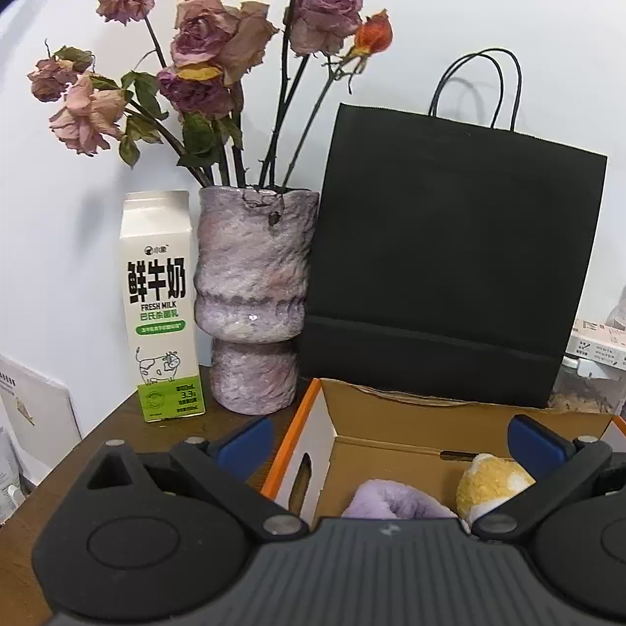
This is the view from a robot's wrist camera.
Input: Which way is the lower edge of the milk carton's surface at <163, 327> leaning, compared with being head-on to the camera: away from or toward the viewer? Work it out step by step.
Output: Normal (right, down, forward): x=0.39, y=0.31, z=-0.87
Result: away
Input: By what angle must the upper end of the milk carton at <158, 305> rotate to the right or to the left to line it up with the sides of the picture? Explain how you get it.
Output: Ends: upper <156, 191>; lower <175, 418>
Result: turn it 5° right
